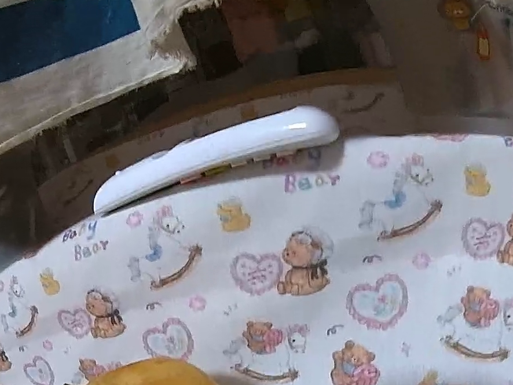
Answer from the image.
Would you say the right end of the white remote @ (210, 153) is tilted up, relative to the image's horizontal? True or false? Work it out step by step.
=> Ends: right (337, 123); left (91, 203)
Result: True.
